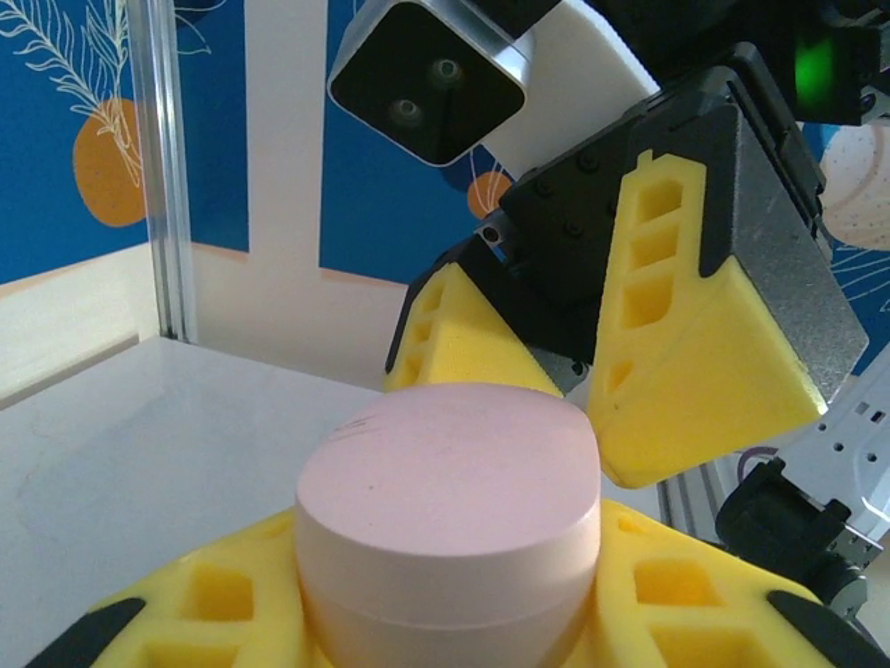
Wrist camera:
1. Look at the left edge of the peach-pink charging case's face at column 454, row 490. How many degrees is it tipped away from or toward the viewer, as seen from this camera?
2 degrees toward the viewer
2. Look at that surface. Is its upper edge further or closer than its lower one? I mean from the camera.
Further
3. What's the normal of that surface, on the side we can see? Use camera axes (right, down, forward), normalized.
x=0.01, y=-0.96, z=-0.29
